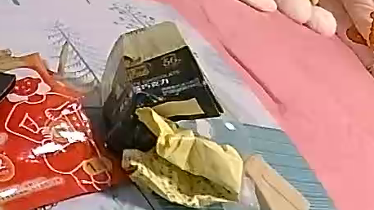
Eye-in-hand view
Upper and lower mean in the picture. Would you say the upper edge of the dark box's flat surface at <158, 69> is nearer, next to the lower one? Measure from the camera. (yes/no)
no
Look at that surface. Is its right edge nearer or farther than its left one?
nearer
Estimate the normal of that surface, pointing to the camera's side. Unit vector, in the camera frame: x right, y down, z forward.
(-0.28, -0.69, -0.67)
